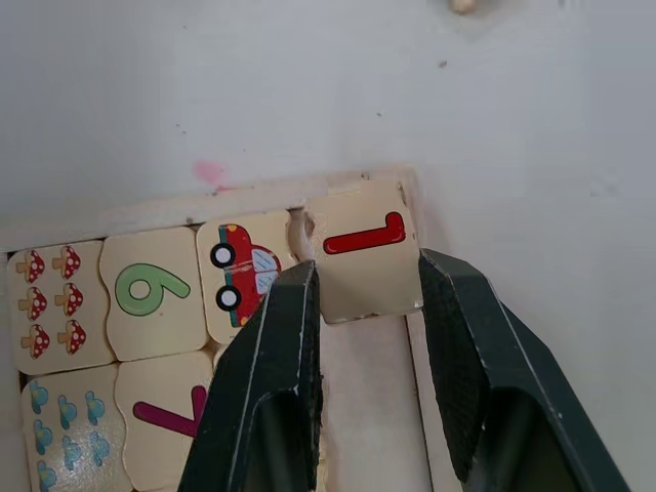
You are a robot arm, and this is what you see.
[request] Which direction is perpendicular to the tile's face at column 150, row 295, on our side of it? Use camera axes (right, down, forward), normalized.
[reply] [-0.03, -0.05, -1.00]
